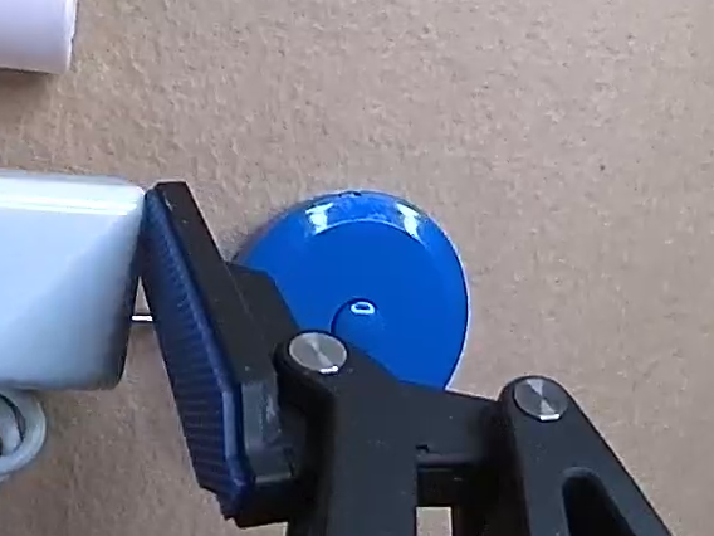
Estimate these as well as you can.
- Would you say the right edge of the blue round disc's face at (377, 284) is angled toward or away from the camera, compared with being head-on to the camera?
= away from the camera
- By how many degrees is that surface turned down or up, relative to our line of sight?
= down by 4 degrees
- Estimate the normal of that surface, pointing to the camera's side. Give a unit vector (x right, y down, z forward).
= x=0.40, y=0.05, z=-0.91
